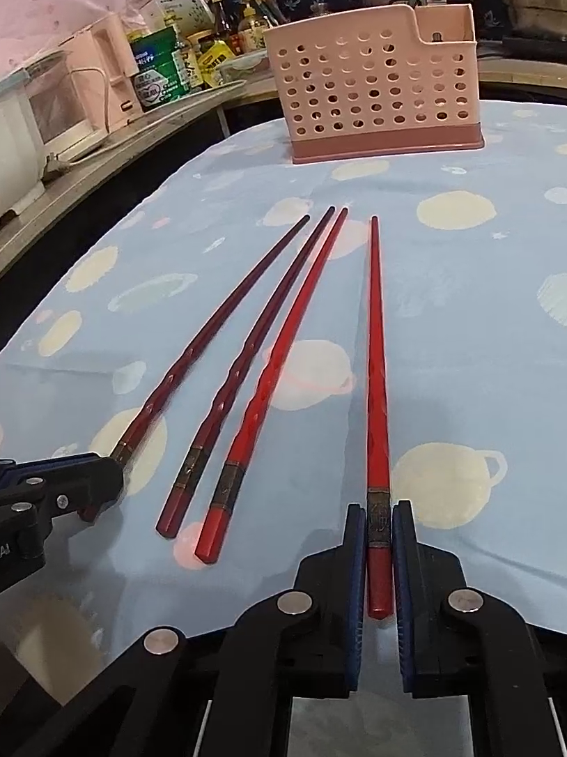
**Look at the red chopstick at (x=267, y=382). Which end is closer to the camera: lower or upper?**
lower

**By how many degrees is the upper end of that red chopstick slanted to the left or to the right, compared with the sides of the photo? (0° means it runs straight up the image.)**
22 degrees right

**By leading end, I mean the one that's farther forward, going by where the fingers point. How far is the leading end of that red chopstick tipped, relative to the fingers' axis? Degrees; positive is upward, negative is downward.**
39

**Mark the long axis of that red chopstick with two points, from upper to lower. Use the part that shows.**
(x=346, y=208) and (x=203, y=562)

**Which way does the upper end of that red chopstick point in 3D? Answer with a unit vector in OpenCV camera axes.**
(0.29, -0.75, 0.59)

